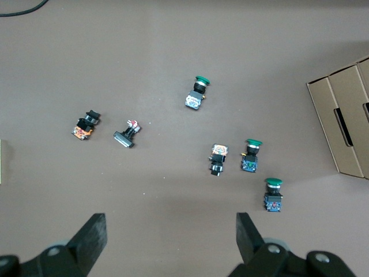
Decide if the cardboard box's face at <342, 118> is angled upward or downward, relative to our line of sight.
Down.
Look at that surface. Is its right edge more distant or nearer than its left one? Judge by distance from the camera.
Nearer.
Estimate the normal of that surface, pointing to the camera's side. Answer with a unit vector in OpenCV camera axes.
(-0.94, 0.35, 0.00)
